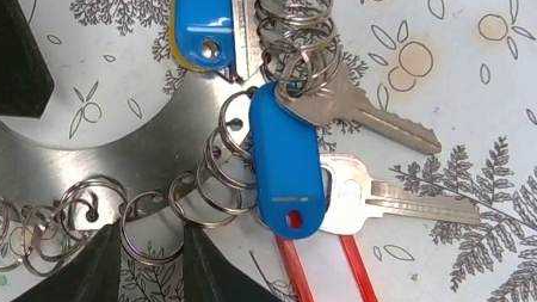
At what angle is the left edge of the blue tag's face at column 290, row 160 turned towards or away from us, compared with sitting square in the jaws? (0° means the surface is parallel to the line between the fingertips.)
1° away from us
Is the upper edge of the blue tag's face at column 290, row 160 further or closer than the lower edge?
further
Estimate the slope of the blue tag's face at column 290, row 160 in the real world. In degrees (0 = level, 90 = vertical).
13°
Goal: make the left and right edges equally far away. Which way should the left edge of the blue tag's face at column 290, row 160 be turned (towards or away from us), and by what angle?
turn it 15° away from us
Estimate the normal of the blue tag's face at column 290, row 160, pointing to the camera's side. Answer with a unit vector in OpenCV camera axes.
(0.20, -0.27, -0.94)
